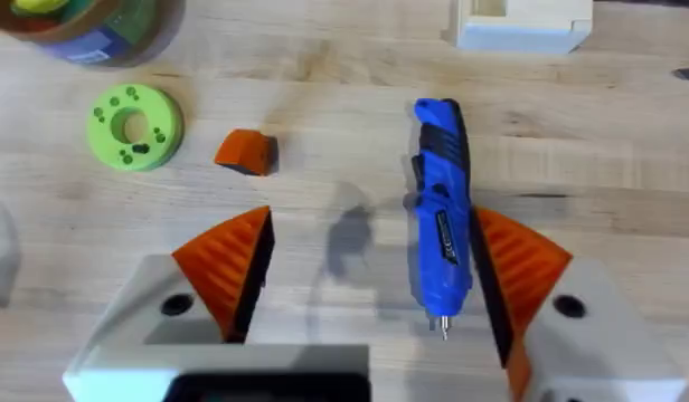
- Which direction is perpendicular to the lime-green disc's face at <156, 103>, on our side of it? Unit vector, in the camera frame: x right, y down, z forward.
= x=-0.06, y=-0.05, z=-1.00
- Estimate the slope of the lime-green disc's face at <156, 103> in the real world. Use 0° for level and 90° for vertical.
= 1 deg
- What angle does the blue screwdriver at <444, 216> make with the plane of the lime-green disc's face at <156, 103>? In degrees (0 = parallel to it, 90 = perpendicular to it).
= 3 deg
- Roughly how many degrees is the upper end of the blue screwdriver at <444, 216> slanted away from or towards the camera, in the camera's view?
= 3 deg away
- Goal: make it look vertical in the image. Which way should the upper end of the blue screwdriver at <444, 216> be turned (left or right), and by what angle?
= turn it 1 deg right
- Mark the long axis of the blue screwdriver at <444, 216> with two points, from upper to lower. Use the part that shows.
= <442, 97> and <447, 338>
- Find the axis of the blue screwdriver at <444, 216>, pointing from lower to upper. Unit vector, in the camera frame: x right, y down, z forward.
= x=0.00, y=-1.00, z=0.09
